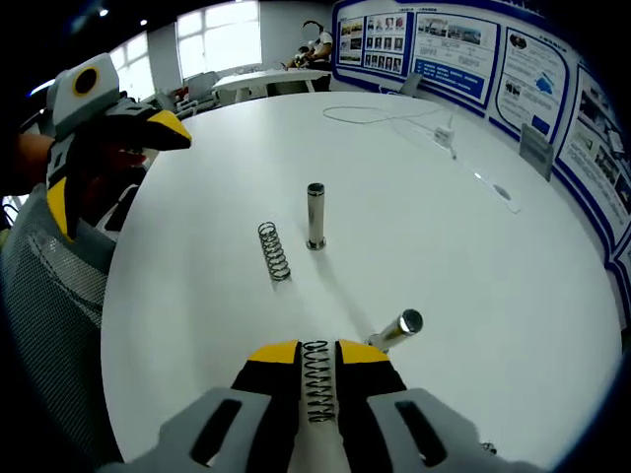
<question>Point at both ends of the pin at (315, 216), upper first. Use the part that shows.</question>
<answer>(316, 182) and (315, 249)</answer>
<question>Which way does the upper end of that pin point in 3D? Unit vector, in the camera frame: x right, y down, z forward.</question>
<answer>(0.00, -0.64, -0.77)</answer>
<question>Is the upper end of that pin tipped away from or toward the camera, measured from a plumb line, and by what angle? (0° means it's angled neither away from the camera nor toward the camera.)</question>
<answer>Toward by 1°.</answer>
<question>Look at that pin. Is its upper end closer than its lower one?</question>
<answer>Yep.</answer>
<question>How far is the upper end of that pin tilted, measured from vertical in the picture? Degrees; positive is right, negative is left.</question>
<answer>0</answer>
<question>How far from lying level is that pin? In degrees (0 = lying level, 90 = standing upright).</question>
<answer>89°.</answer>
